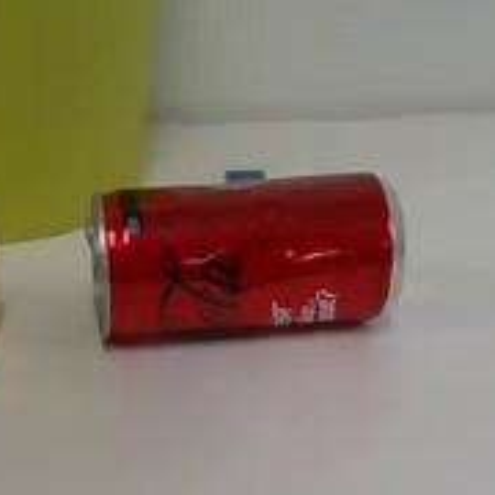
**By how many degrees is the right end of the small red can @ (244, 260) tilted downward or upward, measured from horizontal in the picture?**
2 degrees upward

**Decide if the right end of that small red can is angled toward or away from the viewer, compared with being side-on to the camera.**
Away from the viewer

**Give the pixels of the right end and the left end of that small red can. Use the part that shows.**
(403, 254) and (91, 265)

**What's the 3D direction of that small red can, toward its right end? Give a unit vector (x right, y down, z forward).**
x=0.98, y=-0.02, z=0.21

